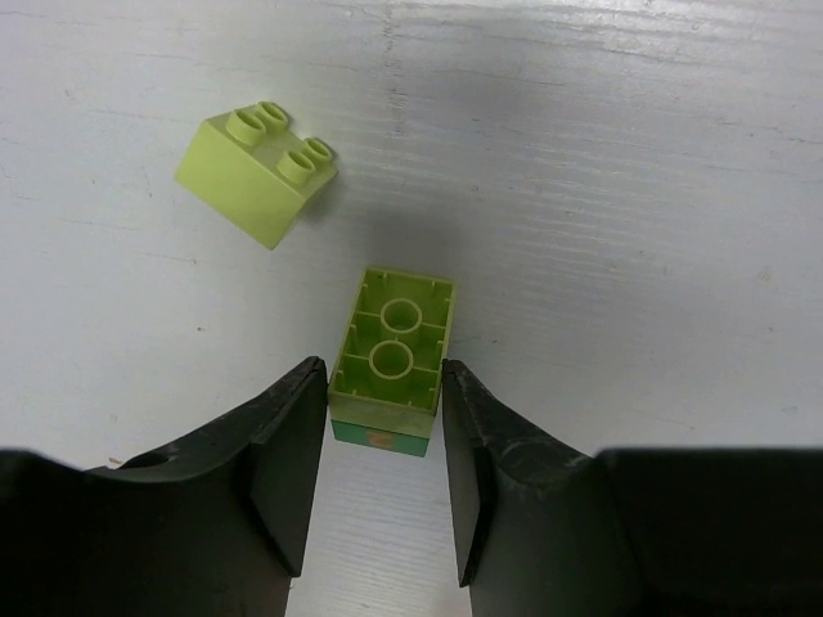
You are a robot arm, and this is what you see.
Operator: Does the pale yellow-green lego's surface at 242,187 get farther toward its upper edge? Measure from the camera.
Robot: nope
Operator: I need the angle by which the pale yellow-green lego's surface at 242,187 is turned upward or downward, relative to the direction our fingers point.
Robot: 23 deg upward
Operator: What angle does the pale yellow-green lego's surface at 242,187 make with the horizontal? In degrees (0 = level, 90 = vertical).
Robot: 2 deg
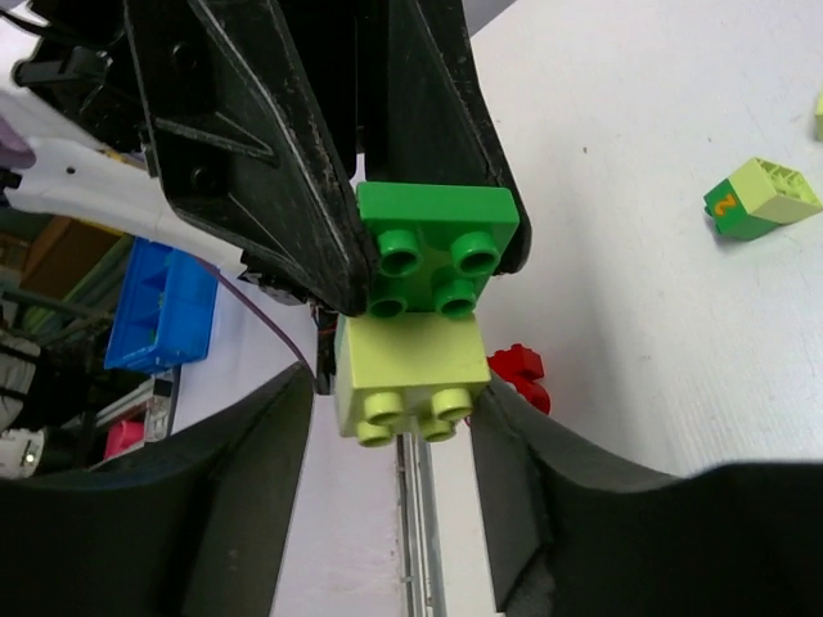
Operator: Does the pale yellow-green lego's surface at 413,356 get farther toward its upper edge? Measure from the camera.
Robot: yep
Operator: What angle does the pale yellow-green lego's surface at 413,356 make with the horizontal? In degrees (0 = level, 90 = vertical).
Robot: 52 deg
